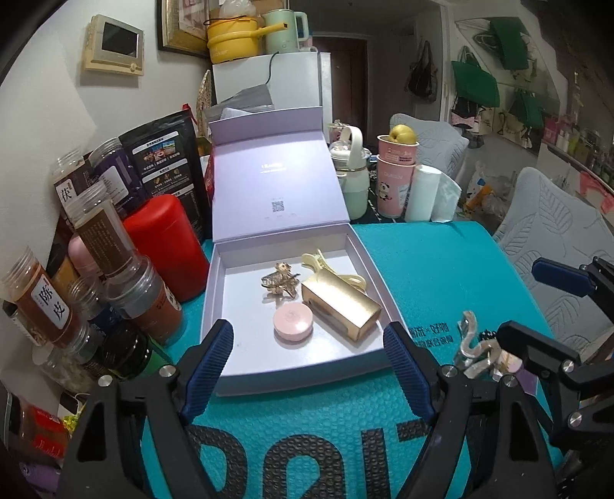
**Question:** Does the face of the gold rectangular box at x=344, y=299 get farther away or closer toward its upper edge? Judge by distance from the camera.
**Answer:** farther away

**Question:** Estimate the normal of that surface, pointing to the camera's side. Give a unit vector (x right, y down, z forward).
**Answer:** (-0.05, -0.77, -0.64)

